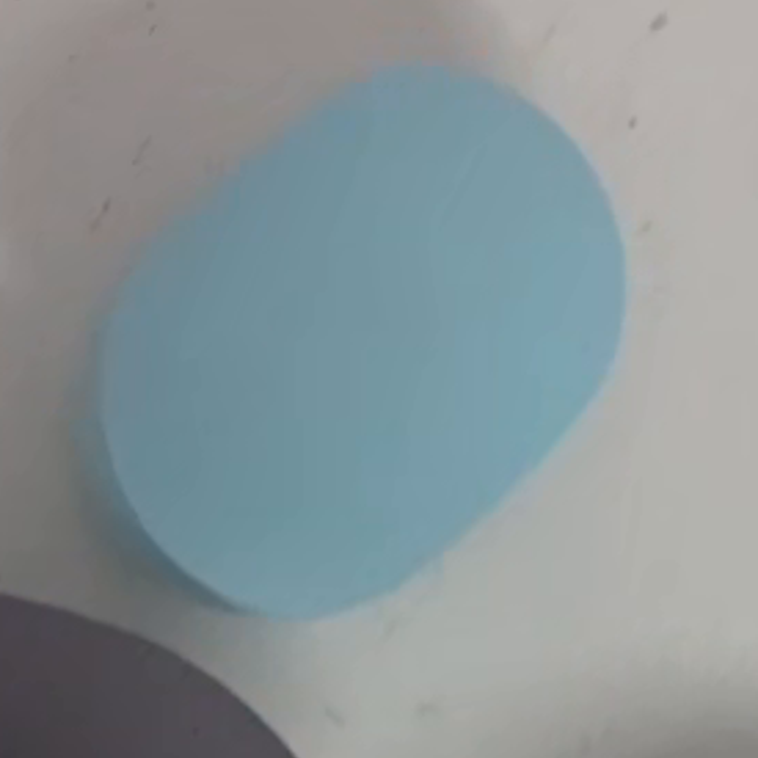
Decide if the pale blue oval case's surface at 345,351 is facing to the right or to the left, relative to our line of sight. Right.
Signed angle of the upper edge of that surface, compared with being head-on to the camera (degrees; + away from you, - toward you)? 9
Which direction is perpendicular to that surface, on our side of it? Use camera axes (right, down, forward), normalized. x=0.33, y=-0.14, z=-0.93
